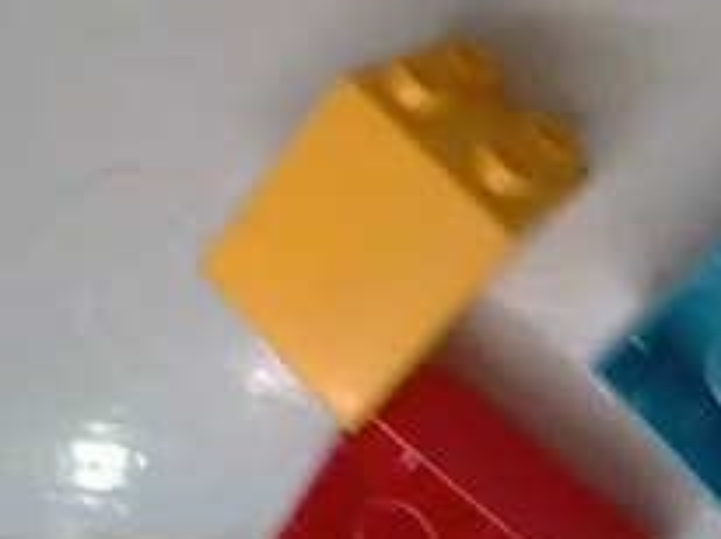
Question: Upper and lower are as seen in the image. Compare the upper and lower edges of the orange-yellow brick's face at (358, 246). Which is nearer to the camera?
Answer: upper

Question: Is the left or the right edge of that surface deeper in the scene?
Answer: left

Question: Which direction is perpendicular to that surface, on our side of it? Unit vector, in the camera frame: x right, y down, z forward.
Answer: x=-0.45, y=0.28, z=-0.85

